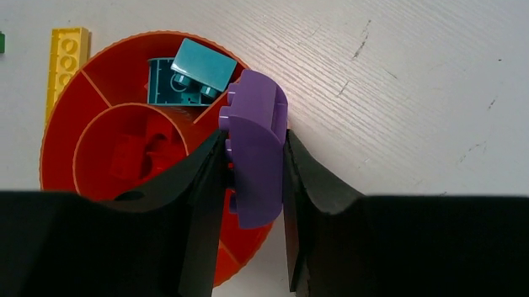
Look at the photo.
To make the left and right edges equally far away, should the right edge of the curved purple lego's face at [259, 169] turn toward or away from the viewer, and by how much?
Turn it away from the viewer by 1°.
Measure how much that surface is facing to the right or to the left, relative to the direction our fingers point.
To the right by 1°.
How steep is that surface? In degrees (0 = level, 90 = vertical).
37°.
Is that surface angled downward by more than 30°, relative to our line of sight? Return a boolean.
True
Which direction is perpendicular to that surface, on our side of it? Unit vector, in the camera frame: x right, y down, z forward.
(0.00, 0.63, -0.78)
